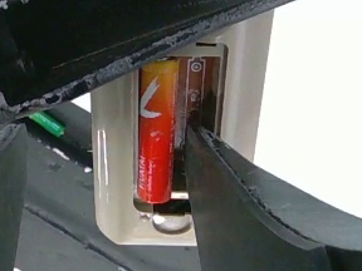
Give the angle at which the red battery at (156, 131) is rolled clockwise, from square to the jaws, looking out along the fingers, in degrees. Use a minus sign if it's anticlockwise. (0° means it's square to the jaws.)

0

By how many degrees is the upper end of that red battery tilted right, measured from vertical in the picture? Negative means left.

2

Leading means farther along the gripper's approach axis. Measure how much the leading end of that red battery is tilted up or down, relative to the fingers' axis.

up by 64 deg

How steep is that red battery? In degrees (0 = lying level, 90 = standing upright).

10 deg

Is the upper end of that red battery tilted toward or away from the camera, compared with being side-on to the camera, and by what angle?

toward by 31 deg

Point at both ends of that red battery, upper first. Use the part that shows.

(159, 60) and (153, 203)

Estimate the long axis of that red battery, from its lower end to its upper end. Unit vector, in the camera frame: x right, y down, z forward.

x=0.06, y=-0.86, z=-0.51

